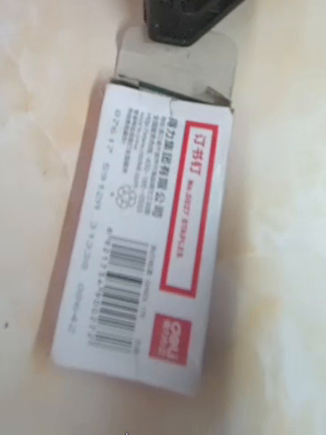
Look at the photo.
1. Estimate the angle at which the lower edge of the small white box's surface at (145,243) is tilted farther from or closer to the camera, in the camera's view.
7 deg farther
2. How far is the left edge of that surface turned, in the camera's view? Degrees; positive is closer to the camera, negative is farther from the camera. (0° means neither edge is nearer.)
-5
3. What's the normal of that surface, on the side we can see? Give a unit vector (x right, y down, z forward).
[-0.05, 0.09, -1.00]
